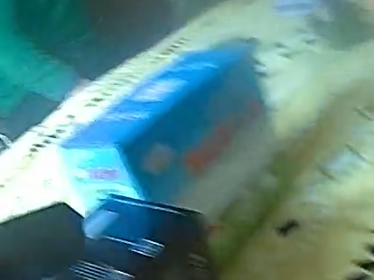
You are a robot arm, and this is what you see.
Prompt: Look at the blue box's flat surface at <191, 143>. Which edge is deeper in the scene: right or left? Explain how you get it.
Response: Normal (right, down, forward): x=0.72, y=-0.03, z=-0.70
Result: right

